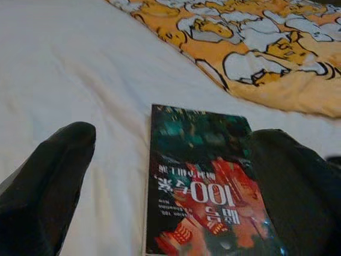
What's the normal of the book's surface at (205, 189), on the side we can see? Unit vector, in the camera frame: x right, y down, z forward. x=0.19, y=-0.73, z=-0.65
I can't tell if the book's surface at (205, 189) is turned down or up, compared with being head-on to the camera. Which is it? Up
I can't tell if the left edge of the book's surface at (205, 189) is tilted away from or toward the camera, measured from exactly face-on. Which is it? Toward the camera
